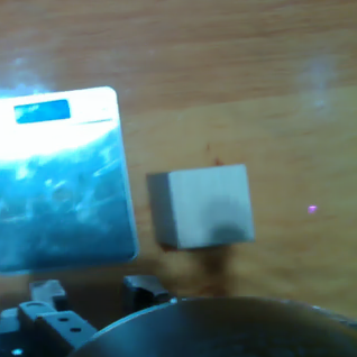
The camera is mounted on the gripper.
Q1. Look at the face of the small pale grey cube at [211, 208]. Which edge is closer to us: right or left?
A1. The left edge.

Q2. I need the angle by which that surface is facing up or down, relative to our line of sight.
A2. Down by 4°.

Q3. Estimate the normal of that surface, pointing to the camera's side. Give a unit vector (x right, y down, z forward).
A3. x=0.29, y=0.01, z=-0.96

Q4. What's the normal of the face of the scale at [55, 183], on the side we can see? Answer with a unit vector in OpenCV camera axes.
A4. x=0.30, y=-0.02, z=-0.95

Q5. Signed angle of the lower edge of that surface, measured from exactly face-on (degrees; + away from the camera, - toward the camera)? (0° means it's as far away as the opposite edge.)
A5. 0

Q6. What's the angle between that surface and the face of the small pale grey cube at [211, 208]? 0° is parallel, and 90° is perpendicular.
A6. 2°.

